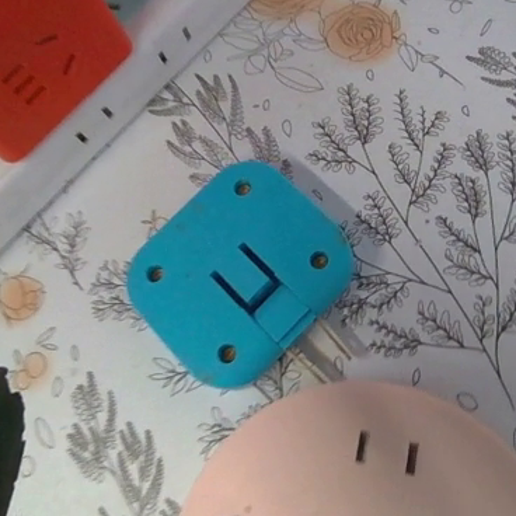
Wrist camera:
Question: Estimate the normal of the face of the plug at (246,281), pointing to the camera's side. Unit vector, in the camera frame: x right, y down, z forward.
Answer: (-0.20, -0.23, -0.95)

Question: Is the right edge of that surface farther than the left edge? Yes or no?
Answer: No.

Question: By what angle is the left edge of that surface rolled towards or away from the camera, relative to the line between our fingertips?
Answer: 7 degrees away from the camera.

